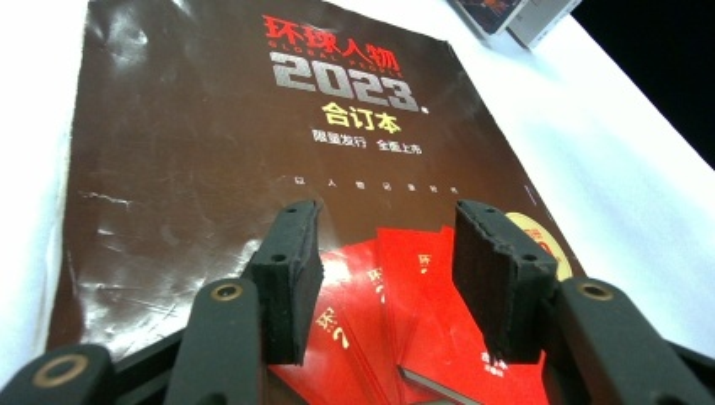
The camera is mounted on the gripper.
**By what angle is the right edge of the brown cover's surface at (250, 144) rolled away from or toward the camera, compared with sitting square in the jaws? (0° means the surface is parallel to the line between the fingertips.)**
Away from the camera by 27°

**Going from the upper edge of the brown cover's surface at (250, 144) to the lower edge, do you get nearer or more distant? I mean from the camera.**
Nearer

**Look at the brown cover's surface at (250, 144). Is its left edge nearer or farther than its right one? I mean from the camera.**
Nearer

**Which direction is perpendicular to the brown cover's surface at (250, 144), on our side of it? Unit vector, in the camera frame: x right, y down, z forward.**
(0.46, -0.53, -0.71)

